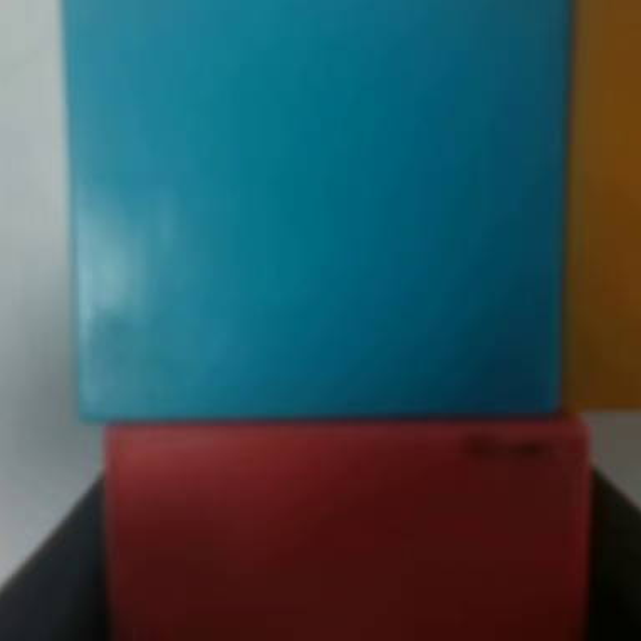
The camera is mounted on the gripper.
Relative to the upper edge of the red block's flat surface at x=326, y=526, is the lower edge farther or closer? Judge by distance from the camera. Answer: Farther.
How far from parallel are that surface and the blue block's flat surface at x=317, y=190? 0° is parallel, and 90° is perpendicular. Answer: 3 degrees.
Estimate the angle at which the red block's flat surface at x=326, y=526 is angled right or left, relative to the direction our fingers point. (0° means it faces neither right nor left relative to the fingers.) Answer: 0 degrees.
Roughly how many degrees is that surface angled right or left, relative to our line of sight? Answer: Right by 2 degrees.
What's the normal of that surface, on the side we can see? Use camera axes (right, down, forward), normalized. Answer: x=0.03, y=0.24, z=-0.97
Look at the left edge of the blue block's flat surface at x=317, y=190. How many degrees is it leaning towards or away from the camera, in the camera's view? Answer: Towards the camera by 4 degrees.
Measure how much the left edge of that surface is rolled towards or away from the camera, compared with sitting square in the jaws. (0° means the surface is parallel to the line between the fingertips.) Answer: Towards the camera by 2 degrees.
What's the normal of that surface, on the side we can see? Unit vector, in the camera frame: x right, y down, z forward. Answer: x=0.07, y=0.26, z=-0.96
